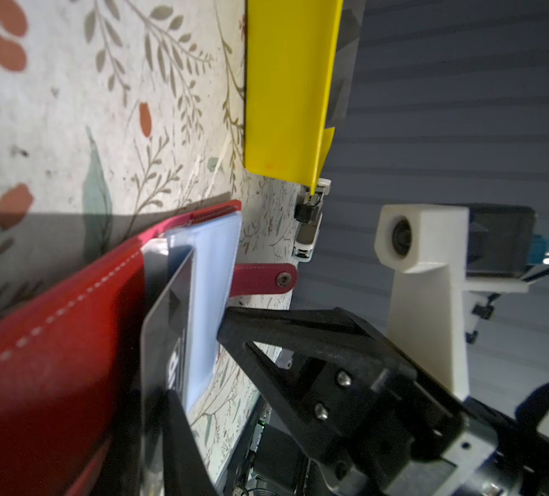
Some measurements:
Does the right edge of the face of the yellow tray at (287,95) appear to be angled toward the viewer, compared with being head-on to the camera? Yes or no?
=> yes
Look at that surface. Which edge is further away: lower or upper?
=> lower
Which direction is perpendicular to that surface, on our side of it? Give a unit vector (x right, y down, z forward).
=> x=-0.44, y=0.48, z=-0.76
